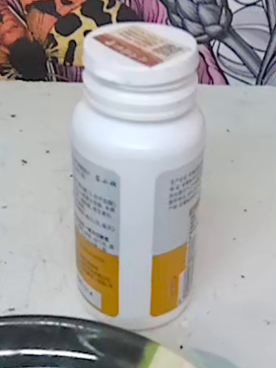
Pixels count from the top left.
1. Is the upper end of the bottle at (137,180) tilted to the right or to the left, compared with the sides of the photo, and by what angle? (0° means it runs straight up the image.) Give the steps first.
Ends: upper (136,23); lower (137,329)
Result: 0 deg.
